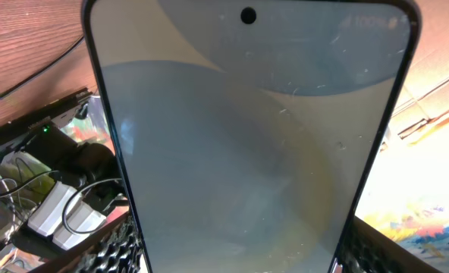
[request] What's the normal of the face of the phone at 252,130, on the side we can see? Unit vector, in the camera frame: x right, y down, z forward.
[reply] x=-0.12, y=0.49, z=-0.87
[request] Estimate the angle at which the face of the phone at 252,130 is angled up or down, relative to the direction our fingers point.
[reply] 3° down
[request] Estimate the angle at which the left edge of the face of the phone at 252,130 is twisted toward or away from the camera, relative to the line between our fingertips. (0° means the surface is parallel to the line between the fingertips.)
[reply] 3° away from the camera
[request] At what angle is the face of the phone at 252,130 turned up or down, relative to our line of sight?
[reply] 28° down
